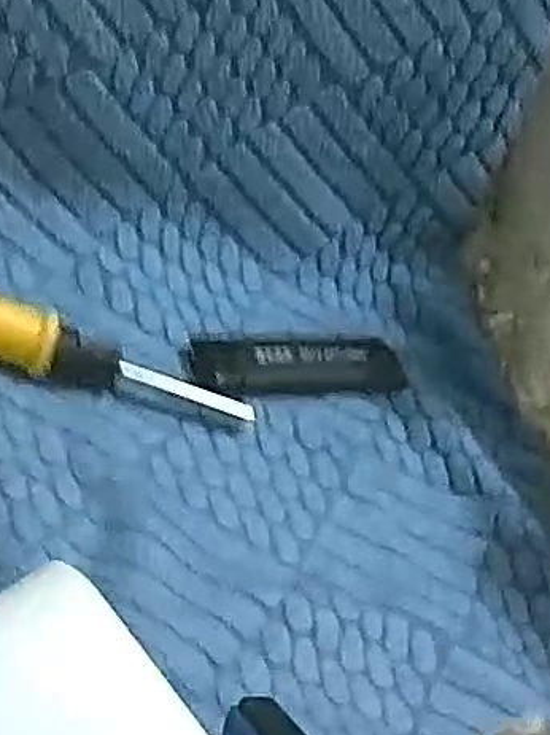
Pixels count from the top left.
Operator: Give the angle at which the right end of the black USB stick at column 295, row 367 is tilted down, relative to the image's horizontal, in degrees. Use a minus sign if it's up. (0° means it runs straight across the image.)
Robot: 1
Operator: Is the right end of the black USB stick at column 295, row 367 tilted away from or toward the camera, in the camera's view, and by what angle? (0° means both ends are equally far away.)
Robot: away by 36°
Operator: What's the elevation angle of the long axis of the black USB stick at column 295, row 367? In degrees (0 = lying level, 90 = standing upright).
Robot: 1°
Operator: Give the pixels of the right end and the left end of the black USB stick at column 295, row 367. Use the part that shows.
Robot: column 408, row 368 and column 183, row 365
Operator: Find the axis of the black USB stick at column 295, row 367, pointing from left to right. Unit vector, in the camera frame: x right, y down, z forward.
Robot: (0.83, 0.01, 0.56)
